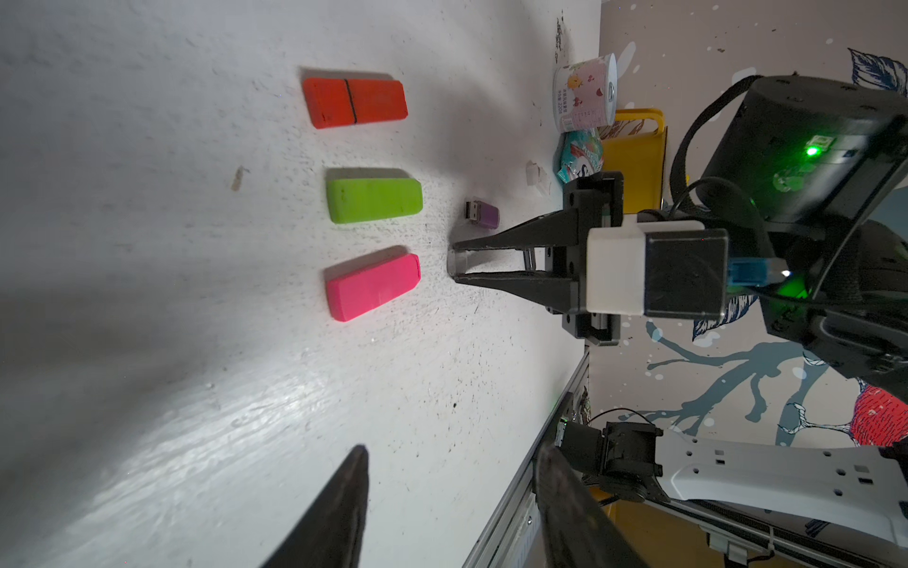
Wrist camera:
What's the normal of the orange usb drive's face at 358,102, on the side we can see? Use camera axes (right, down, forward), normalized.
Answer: [0.85, 0.10, -0.52]
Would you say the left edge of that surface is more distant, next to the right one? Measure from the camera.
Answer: no
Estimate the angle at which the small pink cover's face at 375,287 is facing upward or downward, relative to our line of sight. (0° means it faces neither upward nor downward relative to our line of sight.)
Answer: down by 5 degrees
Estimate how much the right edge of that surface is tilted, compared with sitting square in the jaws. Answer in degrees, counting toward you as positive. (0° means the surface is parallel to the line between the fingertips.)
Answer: -57
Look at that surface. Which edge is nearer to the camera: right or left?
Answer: left
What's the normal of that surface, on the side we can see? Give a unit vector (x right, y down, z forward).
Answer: [0.84, 0.06, -0.54]
